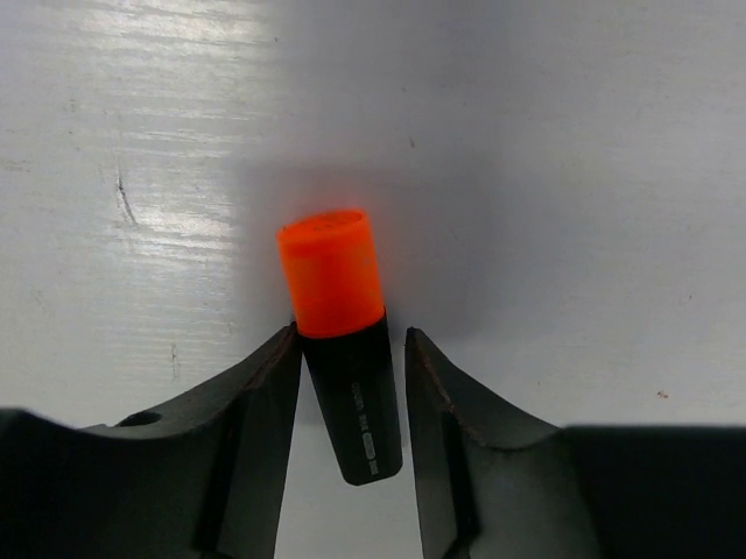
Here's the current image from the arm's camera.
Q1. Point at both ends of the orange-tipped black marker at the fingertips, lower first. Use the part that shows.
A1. 374,481 and 317,215

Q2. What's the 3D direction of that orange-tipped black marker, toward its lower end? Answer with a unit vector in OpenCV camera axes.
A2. (0.14, 0.86, 0.49)

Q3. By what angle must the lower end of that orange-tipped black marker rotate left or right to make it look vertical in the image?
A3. Turn it 12 degrees left

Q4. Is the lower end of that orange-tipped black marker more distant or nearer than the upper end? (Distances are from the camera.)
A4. More distant

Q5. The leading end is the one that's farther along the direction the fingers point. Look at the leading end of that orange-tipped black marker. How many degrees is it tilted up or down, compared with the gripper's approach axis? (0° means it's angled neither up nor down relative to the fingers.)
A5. 69 degrees up

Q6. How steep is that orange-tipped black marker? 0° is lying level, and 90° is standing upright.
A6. 1 degree

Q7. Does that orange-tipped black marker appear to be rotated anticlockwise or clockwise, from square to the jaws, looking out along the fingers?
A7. Anticlockwise

